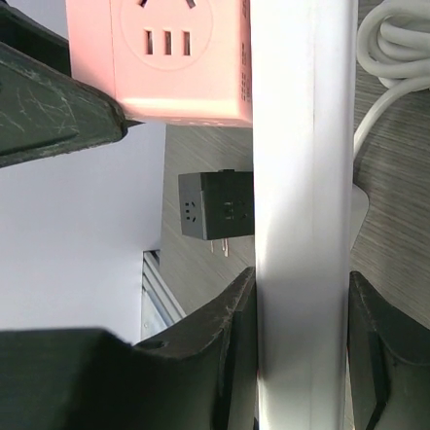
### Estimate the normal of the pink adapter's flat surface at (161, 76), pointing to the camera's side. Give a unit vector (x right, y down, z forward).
x=-0.31, y=0.19, z=-0.93

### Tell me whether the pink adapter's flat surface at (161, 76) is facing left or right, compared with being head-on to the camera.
Left.

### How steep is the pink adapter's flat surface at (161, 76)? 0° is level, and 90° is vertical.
46 degrees.

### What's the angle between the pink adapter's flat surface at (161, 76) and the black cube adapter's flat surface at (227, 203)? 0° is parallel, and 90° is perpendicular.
40 degrees.

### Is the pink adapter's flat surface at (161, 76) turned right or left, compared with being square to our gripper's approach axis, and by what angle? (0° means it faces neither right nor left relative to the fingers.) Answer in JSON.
{"direction": "left", "degrees": 5}

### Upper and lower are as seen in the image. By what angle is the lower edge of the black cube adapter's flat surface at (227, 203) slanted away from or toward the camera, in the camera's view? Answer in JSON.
{"direction": "away", "degrees": 1}

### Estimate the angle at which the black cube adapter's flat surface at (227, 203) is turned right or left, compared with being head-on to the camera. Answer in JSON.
{"direction": "right", "degrees": 22}

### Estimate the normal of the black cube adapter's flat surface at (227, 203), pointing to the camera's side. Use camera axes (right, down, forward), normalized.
x=0.35, y=0.03, z=-0.94

